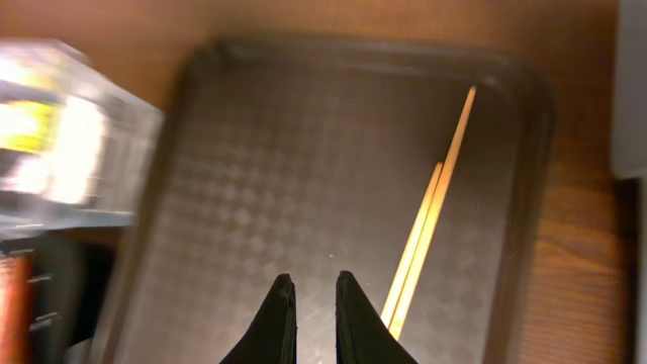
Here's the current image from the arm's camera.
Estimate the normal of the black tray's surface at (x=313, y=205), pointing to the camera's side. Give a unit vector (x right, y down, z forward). x=-0.26, y=-0.16, z=-0.95
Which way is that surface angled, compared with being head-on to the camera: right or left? Left.
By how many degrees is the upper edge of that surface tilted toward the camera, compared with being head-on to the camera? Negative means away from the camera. -5
